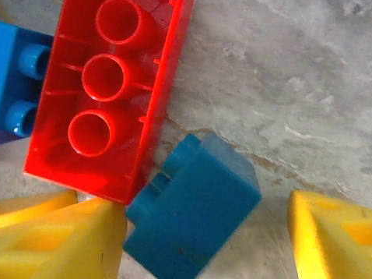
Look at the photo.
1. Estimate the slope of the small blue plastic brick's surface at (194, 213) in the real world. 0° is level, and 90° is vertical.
4 deg
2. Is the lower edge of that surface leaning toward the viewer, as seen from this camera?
no
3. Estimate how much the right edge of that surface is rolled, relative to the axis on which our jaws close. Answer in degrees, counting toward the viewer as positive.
7
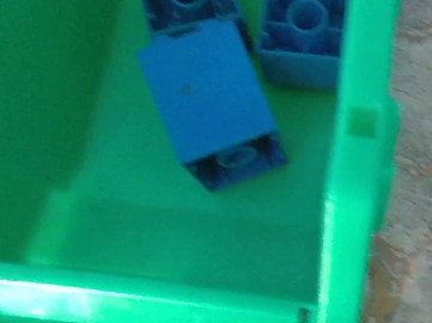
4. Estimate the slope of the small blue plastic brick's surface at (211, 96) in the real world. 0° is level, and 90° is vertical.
4 deg
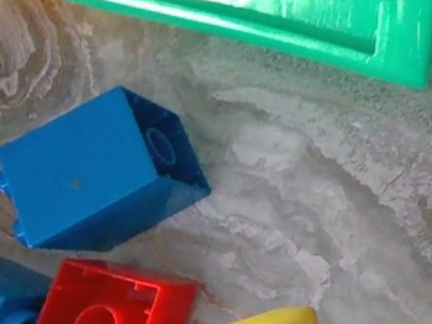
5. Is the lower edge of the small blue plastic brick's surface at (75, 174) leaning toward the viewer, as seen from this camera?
yes
